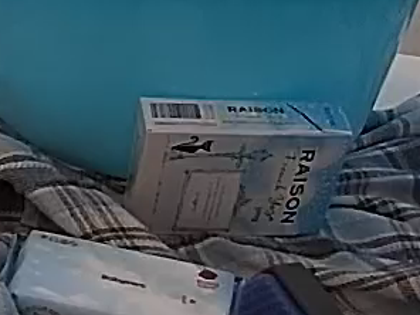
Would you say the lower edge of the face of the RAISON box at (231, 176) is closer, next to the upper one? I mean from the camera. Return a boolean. false
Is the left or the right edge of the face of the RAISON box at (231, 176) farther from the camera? right
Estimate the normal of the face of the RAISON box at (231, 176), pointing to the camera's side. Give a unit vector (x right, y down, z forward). [0.18, 0.61, -0.77]
